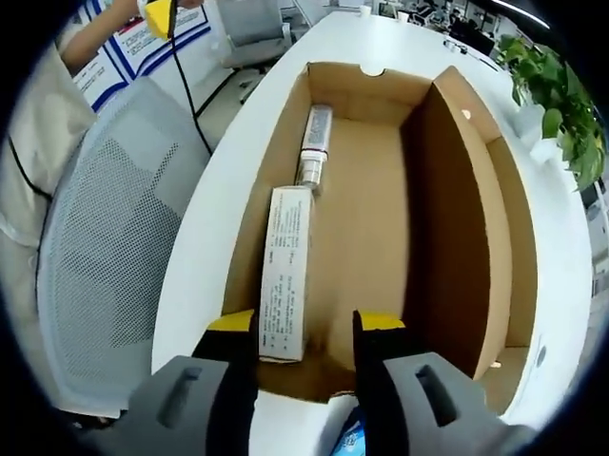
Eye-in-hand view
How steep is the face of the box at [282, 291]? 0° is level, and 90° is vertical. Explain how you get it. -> Normal (right, down, forward): [-0.07, -0.33, -0.94]
Up: [-0.11, -0.35, -0.93]
Result: 3 deg
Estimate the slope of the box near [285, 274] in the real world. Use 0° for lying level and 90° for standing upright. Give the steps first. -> Ends: lower [278, 361]; upper [293, 186]
Axis, upper to lower (right, down, forward): [-0.07, 0.95, -0.32]
Up: [-0.11, -0.35, -0.93]
Result: 1 deg
